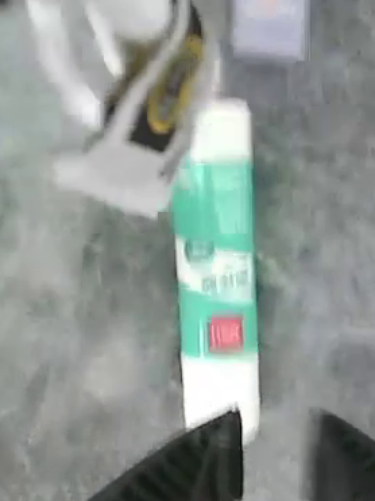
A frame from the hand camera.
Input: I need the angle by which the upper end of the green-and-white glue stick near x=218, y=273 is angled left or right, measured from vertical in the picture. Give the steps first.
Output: Ends: upper x=212, y=98; lower x=223, y=443
Result: left by 2°
